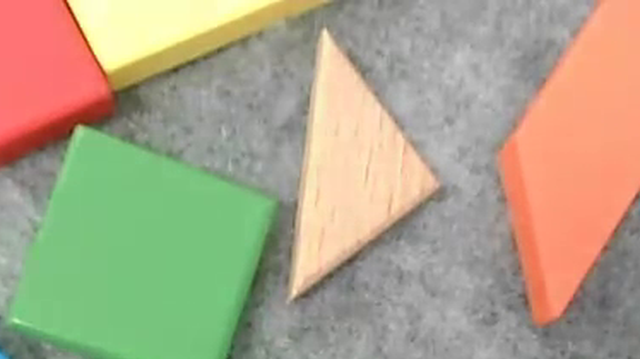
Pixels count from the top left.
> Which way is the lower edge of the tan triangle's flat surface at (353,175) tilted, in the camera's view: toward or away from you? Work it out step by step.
Normal (right, down, forward): [0.16, -0.37, -0.91]
Result: Toward
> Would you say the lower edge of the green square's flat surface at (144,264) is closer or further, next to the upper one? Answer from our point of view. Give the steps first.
Normal (right, down, forward): [0.19, -0.33, -0.93]
Result: Closer
